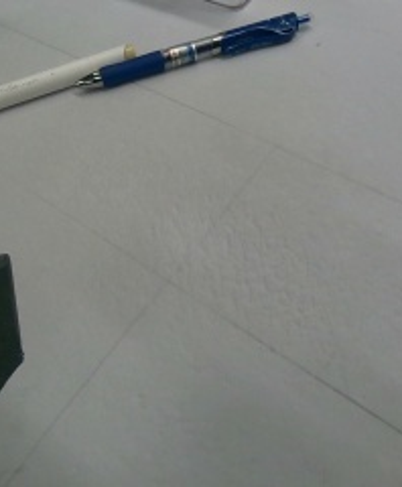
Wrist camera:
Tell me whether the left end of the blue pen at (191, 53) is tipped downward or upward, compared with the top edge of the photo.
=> Downward
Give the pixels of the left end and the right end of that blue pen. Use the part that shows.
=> (78, 84) and (310, 21)
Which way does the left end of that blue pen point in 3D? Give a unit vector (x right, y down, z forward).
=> x=-0.96, y=0.28, z=-0.06
